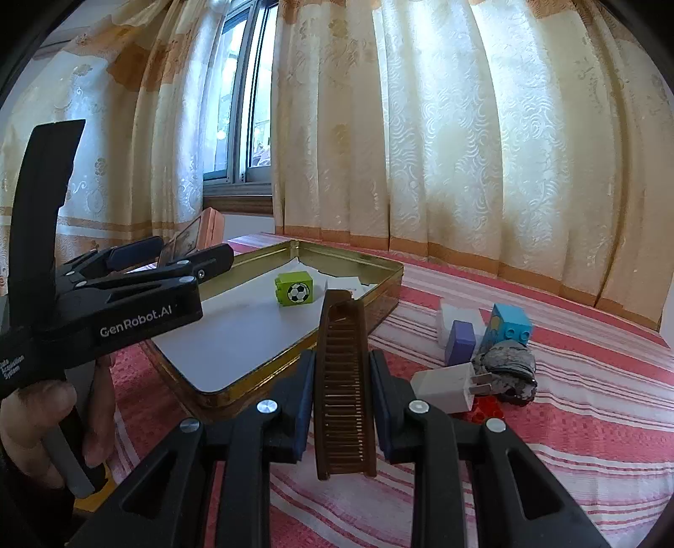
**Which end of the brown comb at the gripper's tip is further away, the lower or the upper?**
the upper end

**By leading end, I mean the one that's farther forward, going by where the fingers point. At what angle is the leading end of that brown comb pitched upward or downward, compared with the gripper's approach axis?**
29 degrees upward

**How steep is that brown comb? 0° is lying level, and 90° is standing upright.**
19 degrees

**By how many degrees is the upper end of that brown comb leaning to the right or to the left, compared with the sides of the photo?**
1 degree to the left

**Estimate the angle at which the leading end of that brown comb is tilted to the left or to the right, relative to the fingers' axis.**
1 degree to the left

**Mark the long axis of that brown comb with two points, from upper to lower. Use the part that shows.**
(341, 289) and (344, 479)

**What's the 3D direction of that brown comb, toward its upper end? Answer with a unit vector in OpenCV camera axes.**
[0.00, -0.64, 0.77]

